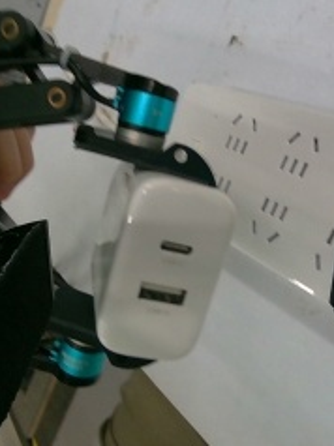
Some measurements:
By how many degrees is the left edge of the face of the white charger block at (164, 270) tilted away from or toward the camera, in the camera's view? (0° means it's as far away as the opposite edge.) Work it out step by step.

Normal (right, down, forward): [0.13, 0.24, -0.96]
Result: 8° toward

